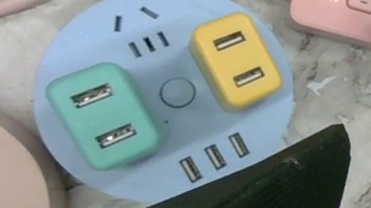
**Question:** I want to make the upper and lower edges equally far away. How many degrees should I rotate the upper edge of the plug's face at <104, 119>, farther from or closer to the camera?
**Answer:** Turn it closer to the camera by 1°

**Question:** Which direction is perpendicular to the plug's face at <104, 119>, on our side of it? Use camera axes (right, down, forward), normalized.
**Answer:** x=0.00, y=-0.04, z=-1.00

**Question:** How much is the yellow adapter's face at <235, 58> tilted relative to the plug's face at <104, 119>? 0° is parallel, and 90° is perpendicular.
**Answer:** 1°

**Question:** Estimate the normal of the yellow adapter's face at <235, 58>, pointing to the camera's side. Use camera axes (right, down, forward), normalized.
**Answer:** x=0.00, y=-0.06, z=-1.00

